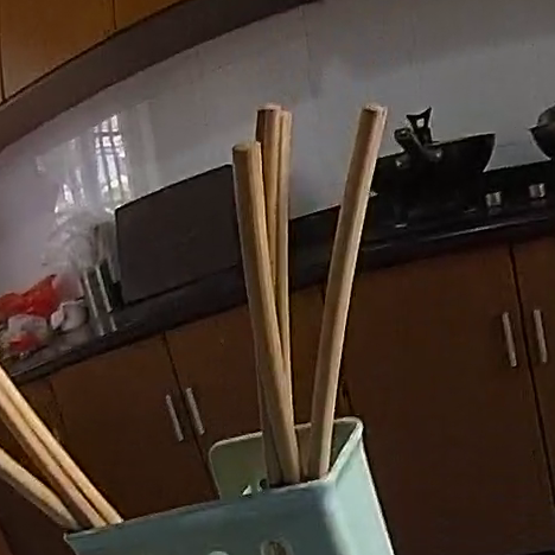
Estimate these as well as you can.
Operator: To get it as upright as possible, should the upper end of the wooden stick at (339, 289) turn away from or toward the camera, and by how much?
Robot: Turn it 14 degrees away from the camera
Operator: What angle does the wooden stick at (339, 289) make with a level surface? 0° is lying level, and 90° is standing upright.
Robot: 66 degrees
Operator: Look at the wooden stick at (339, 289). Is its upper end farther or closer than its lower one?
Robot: Closer
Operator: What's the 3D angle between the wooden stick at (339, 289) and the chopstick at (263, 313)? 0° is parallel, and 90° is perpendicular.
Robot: 15 degrees
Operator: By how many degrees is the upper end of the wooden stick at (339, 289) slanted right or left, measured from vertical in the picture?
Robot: 9 degrees right
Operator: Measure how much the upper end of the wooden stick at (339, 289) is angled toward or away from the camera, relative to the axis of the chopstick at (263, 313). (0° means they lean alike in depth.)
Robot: 12 degrees away
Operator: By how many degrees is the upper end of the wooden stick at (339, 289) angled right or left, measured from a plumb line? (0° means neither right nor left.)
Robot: 20 degrees right
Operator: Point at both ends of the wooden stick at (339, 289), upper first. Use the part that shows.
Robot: (375, 104) and (318, 477)
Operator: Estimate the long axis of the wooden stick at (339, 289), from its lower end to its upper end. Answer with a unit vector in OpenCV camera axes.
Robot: x=0.08, y=-0.95, z=-0.31
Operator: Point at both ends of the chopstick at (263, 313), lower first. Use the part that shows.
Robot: (289, 484) and (250, 141)
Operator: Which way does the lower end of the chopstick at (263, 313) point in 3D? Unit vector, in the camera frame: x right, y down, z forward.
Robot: x=0.11, y=0.87, z=0.48
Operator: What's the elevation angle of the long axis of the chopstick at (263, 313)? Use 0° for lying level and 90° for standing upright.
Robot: 64 degrees
